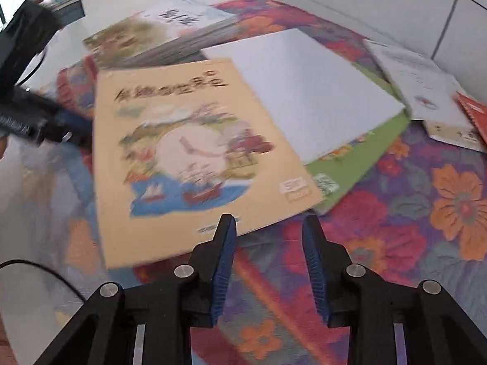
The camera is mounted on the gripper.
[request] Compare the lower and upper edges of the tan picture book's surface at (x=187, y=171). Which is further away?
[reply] the upper edge
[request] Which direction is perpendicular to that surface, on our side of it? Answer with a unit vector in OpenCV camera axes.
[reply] x=0.12, y=-0.55, z=-0.83
